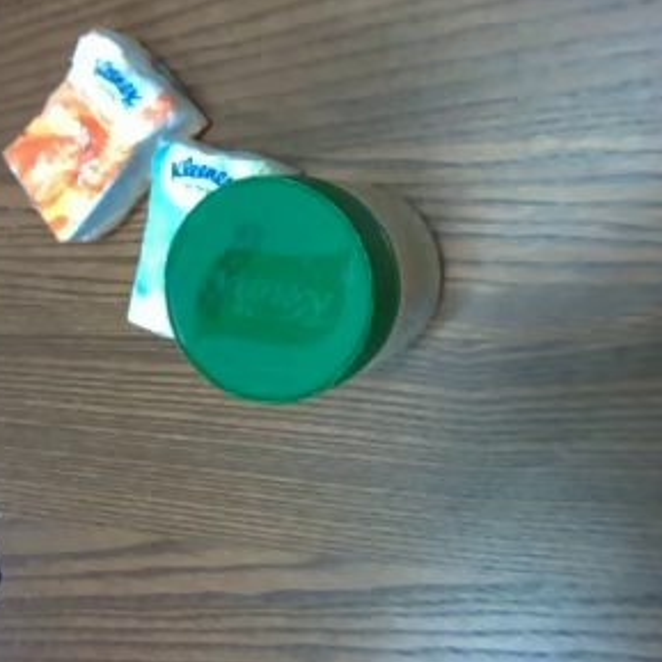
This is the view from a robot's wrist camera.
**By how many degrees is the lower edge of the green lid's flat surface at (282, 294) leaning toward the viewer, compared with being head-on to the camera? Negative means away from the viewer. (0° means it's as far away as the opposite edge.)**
-6

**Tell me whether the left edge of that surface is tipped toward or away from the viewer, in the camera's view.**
Away from the viewer.

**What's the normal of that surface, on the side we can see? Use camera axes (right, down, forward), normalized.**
(-0.36, 0.14, -0.92)

